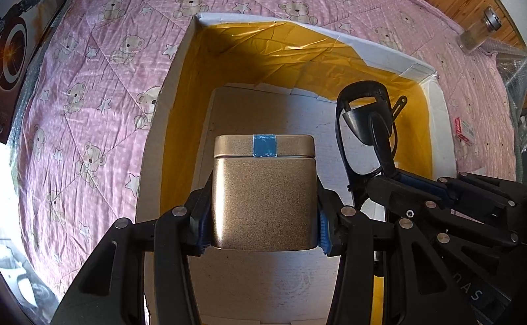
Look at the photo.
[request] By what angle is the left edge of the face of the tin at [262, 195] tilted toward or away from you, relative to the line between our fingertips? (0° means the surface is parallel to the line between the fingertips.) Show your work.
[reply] Normal (right, down, forward): (0.02, -0.12, -0.99)
Line between the fingertips: (1.00, 0.00, 0.01)
Result: 0 degrees.
